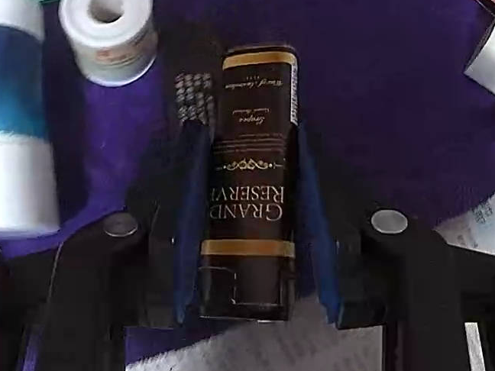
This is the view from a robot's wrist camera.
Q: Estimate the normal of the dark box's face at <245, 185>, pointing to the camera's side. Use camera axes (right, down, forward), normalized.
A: (-0.19, -0.15, -0.97)
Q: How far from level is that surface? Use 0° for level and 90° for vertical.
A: 19 degrees
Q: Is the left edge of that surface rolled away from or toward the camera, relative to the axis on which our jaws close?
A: away
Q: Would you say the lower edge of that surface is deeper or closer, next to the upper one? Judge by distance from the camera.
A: closer
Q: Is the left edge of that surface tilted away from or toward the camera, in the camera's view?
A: away
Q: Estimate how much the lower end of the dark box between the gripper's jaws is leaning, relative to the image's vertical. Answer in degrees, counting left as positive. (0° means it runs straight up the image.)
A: 5
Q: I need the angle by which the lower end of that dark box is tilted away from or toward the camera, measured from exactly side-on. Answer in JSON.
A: {"direction": "toward", "degrees": 9}
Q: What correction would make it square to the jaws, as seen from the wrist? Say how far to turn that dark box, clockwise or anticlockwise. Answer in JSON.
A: {"turn": "anticlockwise", "degrees": 7}
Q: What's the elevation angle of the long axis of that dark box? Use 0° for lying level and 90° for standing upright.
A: 0 degrees
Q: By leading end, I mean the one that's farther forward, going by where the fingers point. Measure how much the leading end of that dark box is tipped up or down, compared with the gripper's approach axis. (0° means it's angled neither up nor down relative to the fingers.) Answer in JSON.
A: {"direction": "up", "degrees": 46}
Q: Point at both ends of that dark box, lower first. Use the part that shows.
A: <238, 321> and <262, 44>
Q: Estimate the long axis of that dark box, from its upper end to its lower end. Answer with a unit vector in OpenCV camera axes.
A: (-0.08, 0.99, -0.14)
